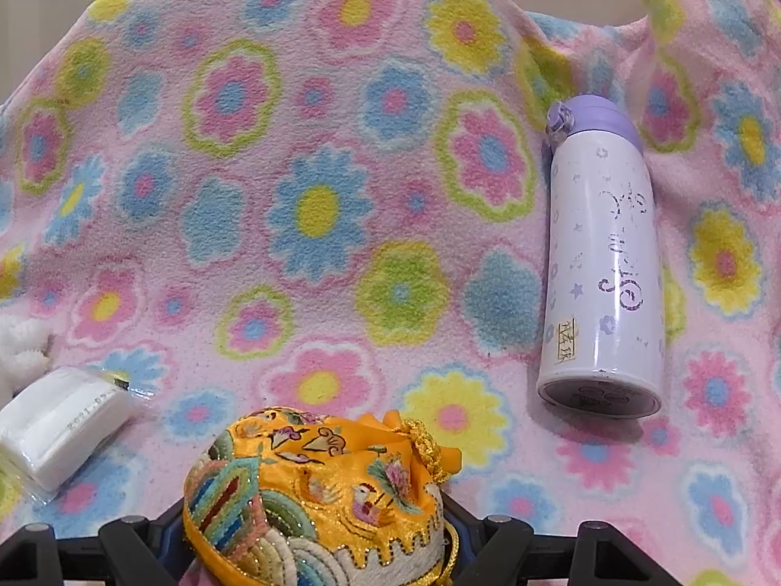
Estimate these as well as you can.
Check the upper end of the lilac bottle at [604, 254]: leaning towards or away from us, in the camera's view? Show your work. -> Ends: upper [583, 95]; lower [600, 415]
Axis, lower to upper (right, down, forward): (0.21, -0.87, 0.44)
Result: away from us
